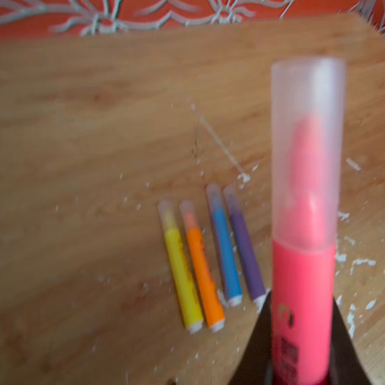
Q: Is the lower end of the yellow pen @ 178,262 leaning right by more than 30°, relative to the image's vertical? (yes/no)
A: No.
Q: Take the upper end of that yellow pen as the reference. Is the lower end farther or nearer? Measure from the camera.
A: Nearer.
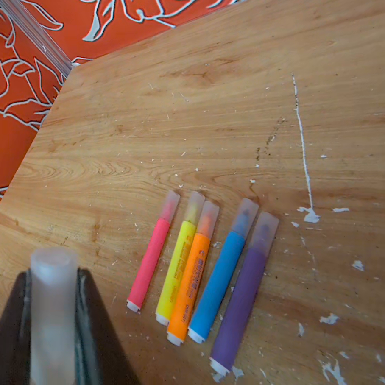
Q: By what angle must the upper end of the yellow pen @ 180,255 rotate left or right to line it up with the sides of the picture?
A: Turn it 16° left.
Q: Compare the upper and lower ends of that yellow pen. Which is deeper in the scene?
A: Upper.
